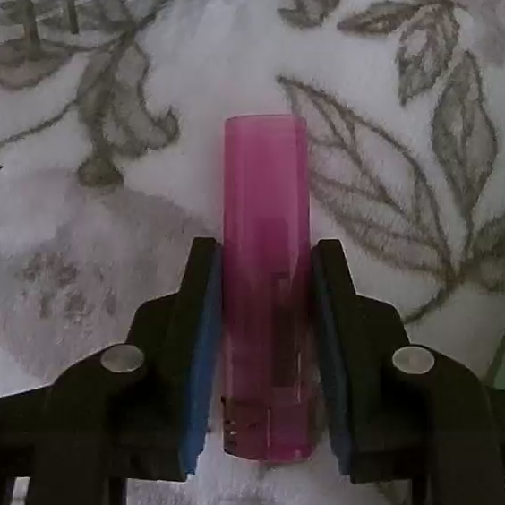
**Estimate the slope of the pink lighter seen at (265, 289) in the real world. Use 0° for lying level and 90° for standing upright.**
3°

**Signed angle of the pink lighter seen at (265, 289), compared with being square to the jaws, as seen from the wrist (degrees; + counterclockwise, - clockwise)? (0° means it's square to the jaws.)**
1

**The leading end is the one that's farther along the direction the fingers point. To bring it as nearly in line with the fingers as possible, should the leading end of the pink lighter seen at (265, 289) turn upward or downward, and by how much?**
Turn it 62° downward

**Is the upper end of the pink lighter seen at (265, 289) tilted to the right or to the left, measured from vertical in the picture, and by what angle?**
0°

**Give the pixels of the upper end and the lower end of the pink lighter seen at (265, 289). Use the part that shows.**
(264, 115) and (266, 461)

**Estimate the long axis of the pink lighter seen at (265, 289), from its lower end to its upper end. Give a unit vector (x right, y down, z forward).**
x=0.00, y=-1.00, z=-0.03

